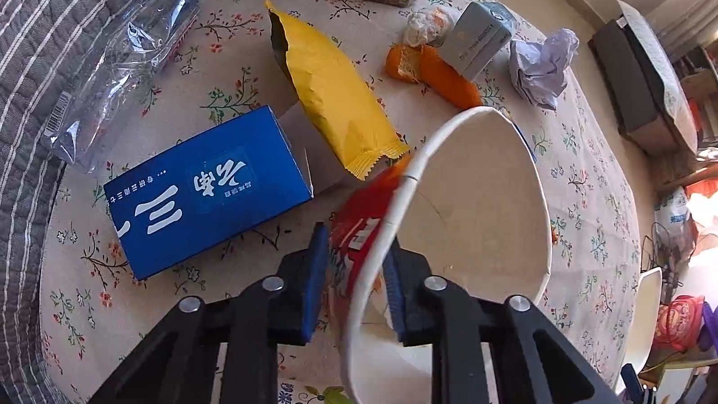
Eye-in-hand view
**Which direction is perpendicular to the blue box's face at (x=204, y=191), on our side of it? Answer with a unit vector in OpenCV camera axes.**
(0.26, -0.17, -0.95)

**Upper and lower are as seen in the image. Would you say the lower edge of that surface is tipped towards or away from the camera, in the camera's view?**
Towards.

